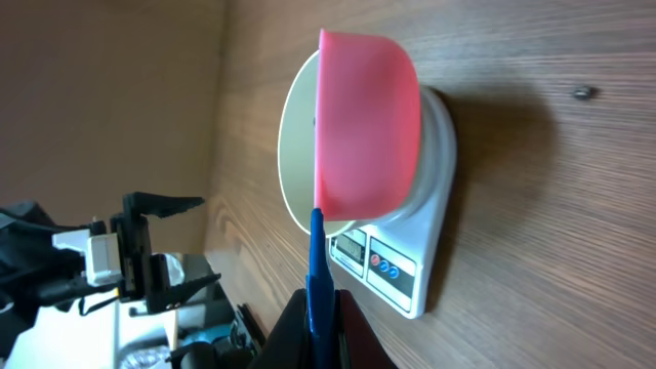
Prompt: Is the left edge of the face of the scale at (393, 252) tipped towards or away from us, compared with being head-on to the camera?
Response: Away.

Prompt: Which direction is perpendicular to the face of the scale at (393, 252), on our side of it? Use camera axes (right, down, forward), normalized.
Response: [-0.85, 0.07, -0.53]

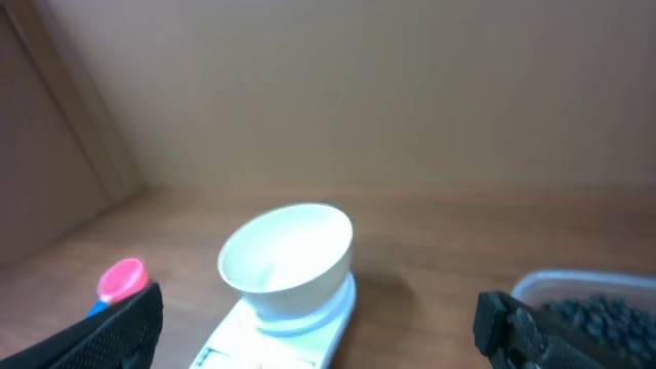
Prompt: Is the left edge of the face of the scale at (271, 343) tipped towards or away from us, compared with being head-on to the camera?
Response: Away.

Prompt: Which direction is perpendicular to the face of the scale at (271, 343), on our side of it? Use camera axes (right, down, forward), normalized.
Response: [-0.25, -0.84, -0.48]

